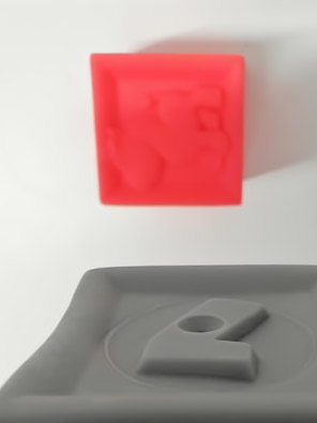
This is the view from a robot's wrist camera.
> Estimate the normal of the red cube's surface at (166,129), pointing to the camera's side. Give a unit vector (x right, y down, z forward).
x=-0.09, y=0.22, z=-0.97
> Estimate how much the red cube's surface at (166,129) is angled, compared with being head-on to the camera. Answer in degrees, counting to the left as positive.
5
